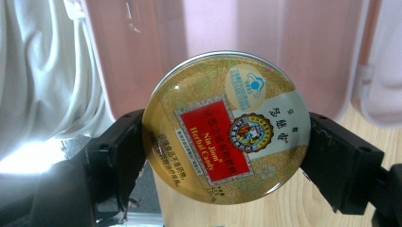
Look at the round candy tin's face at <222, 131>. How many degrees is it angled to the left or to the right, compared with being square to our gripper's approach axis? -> 3° to the left
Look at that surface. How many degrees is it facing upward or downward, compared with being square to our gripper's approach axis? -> 1° downward
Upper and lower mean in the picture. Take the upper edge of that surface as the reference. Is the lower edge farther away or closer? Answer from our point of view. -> farther away
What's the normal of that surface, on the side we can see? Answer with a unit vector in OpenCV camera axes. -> x=-0.04, y=0.33, z=-0.94
